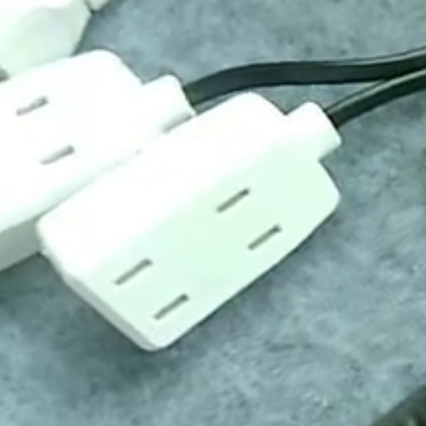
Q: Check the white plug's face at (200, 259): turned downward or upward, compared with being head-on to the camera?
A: Downward.
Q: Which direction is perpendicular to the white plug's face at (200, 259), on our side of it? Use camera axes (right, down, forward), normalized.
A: [0.39, 0.45, -0.80]
